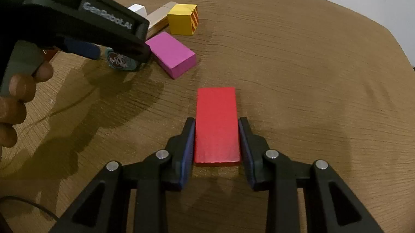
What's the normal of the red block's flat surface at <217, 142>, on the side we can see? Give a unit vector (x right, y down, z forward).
[-0.06, -0.38, -0.92]

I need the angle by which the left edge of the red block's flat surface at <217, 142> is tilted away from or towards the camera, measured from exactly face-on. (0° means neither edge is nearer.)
1° away

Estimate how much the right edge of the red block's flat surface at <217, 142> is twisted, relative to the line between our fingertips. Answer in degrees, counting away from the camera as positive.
-1

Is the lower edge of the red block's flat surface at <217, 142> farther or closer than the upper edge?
closer

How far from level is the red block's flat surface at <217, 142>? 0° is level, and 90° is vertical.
4°

